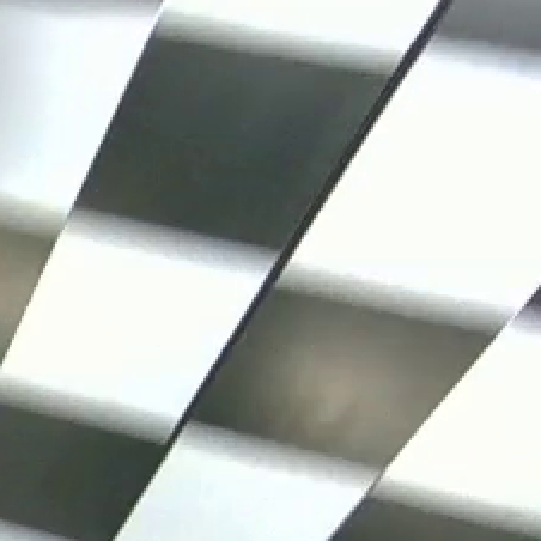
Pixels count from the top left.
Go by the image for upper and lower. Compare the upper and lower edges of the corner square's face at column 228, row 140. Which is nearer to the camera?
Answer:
The upper edge
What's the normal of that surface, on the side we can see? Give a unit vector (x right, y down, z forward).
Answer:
[0.15, 0.42, -0.89]
